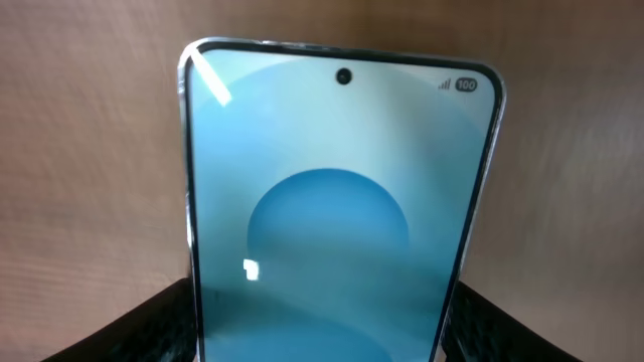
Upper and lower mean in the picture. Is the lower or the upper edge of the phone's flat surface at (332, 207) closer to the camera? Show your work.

Normal (right, down, forward): x=0.02, y=0.30, z=-0.95
Result: The upper edge.

